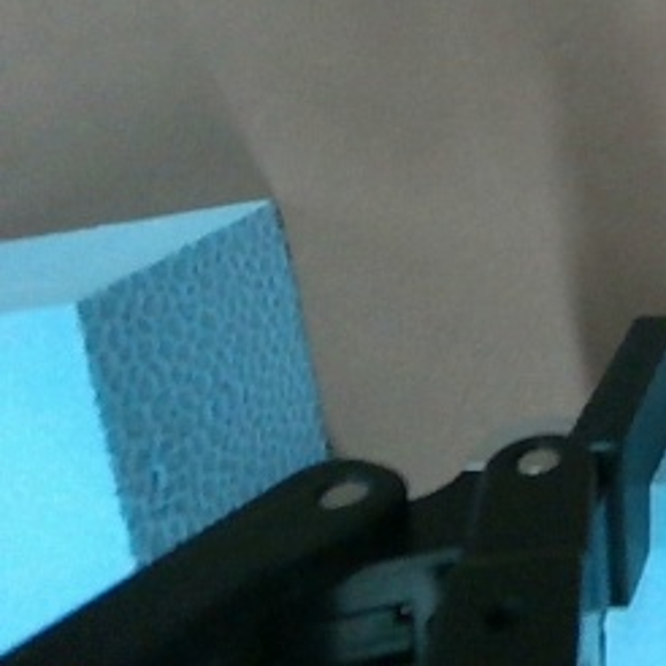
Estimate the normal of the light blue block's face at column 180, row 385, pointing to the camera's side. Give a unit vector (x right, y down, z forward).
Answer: (0.90, -0.10, -0.42)
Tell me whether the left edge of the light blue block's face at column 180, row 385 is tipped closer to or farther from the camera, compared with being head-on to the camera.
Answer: Closer to the camera
